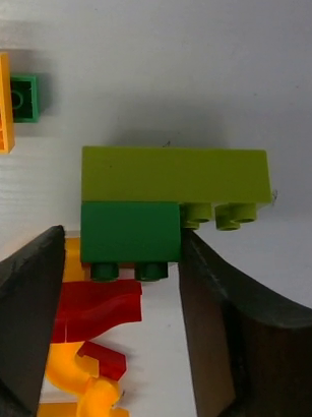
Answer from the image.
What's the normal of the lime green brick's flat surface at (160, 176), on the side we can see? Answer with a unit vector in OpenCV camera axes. (0.11, -0.16, -0.98)
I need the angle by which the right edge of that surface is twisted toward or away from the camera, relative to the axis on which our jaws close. 4° away from the camera
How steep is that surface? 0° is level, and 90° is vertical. 36°
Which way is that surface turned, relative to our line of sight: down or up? Up
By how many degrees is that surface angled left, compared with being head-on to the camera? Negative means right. -7
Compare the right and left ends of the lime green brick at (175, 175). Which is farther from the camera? The right end
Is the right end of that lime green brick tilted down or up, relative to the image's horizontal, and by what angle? 1° down
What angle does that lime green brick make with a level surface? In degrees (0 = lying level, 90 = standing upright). 2°
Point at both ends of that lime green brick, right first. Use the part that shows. (272, 177) and (81, 174)
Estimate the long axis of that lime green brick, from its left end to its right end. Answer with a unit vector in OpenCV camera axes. (0.99, 0.01, 0.13)
